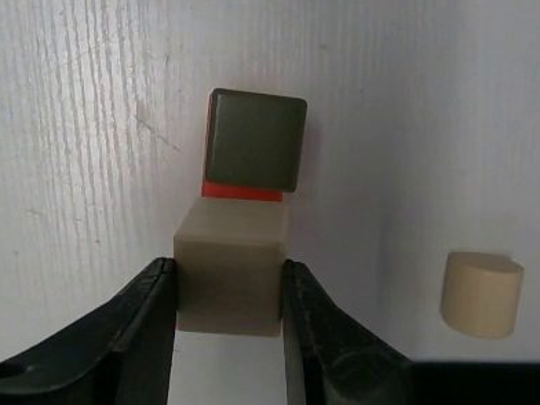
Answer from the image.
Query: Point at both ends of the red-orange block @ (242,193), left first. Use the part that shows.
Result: (201,189) and (283,197)
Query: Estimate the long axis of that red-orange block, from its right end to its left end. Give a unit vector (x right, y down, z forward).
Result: [-0.99, -0.09, -0.06]
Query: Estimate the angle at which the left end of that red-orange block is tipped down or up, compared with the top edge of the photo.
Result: up by 5 degrees
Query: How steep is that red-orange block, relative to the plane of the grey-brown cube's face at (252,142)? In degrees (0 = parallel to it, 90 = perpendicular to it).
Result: 2 degrees
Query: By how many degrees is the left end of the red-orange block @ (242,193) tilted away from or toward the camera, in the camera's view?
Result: 0 degrees
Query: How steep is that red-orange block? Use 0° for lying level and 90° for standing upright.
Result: 3 degrees
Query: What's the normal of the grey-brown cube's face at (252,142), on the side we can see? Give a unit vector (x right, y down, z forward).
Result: [0.07, 0.19, -0.98]
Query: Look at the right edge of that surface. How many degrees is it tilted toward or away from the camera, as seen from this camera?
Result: away from the camera by 2 degrees
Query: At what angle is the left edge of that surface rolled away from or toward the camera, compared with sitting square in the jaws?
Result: toward the camera by 3 degrees
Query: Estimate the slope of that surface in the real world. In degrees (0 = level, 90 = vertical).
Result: 2 degrees
